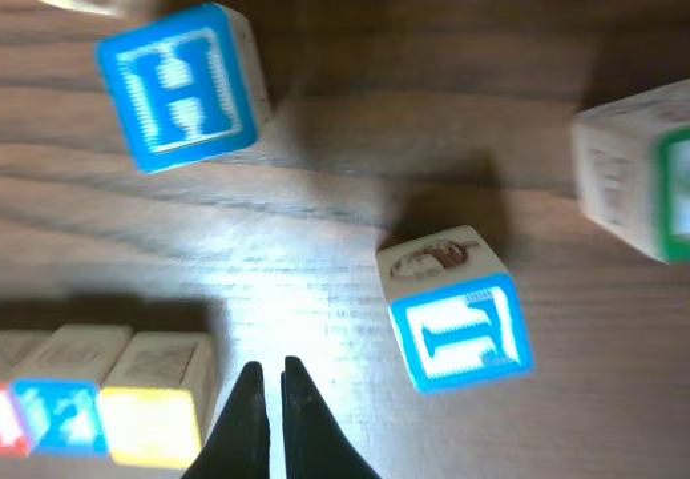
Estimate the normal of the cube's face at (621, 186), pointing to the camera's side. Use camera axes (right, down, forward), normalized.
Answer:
x=-0.97, y=0.26, z=0.06
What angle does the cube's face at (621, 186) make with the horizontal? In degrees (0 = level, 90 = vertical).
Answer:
90°.
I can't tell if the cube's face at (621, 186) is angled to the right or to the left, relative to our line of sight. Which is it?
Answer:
Left.
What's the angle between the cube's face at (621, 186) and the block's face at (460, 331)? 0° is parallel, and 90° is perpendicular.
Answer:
88°.
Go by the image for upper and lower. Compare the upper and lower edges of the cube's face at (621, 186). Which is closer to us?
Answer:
Upper.
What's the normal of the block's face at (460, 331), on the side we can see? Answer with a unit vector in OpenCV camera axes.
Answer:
x=0.02, y=0.39, z=-0.92
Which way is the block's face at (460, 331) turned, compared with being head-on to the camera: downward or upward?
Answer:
Down.
